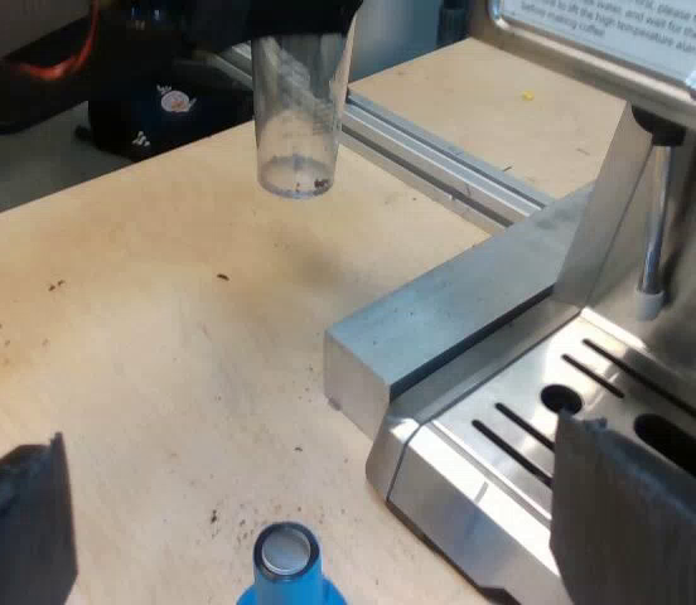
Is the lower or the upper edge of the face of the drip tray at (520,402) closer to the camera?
Lower
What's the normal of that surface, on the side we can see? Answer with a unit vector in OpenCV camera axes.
[0.02, -0.74, -0.67]
